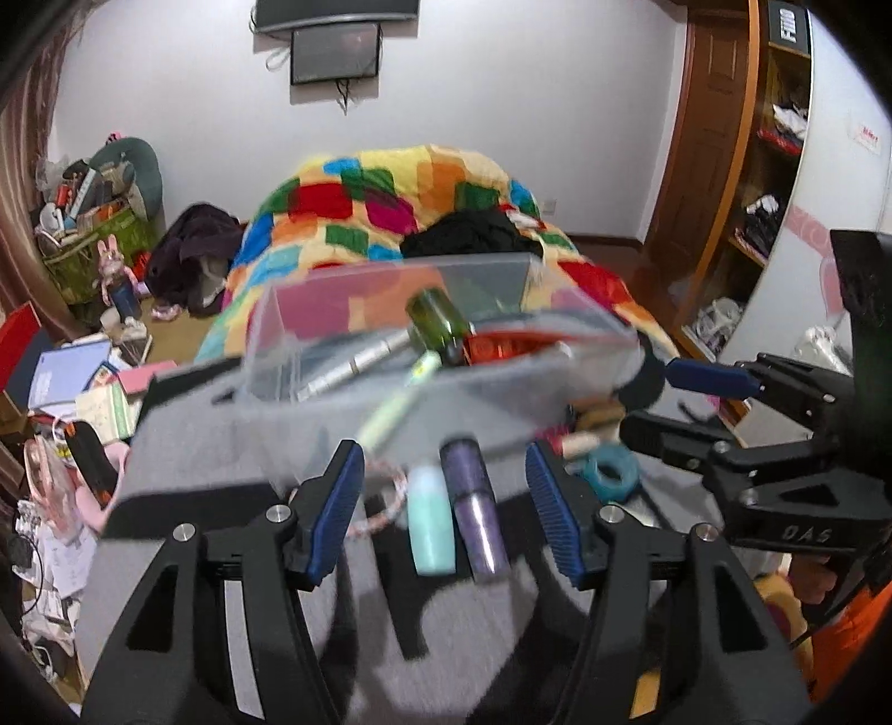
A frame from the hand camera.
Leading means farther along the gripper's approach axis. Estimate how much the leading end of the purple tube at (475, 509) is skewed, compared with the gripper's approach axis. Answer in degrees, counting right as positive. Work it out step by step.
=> Ends: upper (456, 439); lower (494, 578)
Axis, lower to upper (right, down, forward): x=-0.20, y=-0.69, z=0.69
Fingers: x=-0.01, y=-0.27, z=0.96
Result: -13
